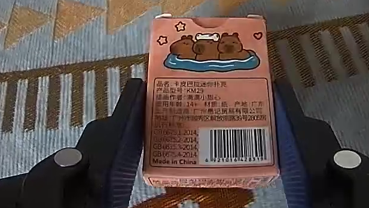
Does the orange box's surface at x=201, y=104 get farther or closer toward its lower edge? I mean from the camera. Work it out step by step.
Normal (right, down, forward): [-0.02, -0.34, -0.94]
Result: closer
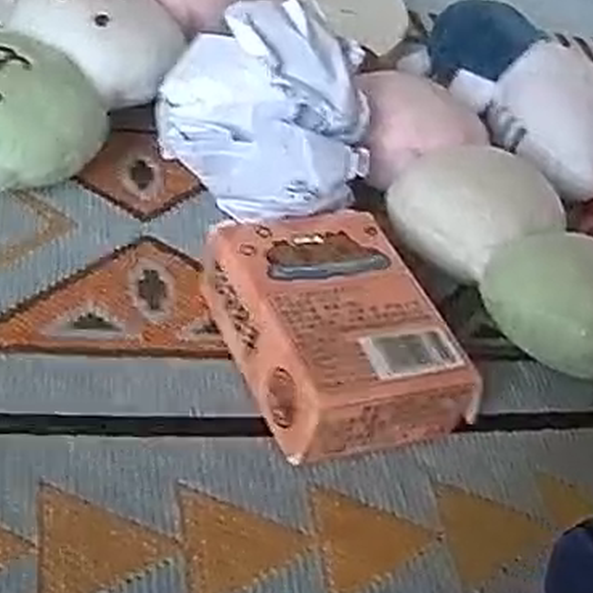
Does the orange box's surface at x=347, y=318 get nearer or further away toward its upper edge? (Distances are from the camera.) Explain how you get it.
Normal (right, down, forward): [0.23, -0.72, -0.65]
Result: further away
